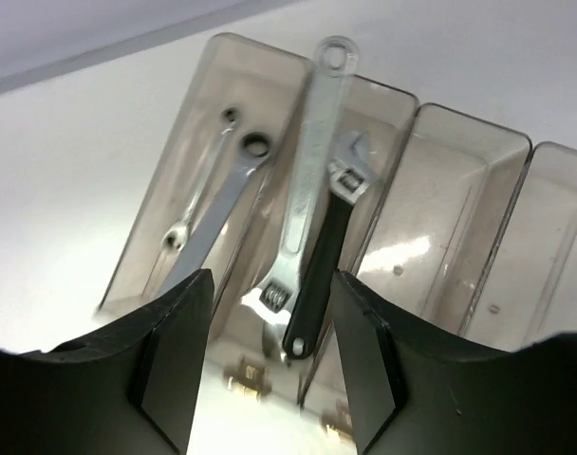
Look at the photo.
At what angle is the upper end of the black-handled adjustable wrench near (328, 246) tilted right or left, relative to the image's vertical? 17° right.
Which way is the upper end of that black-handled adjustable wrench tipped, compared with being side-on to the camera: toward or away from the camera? Away from the camera.
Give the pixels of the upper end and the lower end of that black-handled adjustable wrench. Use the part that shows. (361, 132) and (294, 360)
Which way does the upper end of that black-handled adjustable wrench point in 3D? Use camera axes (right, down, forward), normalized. x=0.30, y=-0.93, z=0.19
